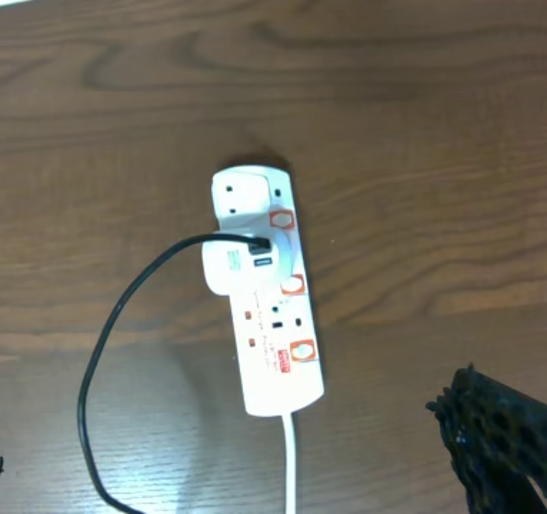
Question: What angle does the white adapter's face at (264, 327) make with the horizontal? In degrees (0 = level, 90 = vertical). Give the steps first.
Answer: Normal (right, down, forward): (0.08, -0.07, -0.99)
Up: (0.06, -0.09, -0.99)
Result: 2 degrees.

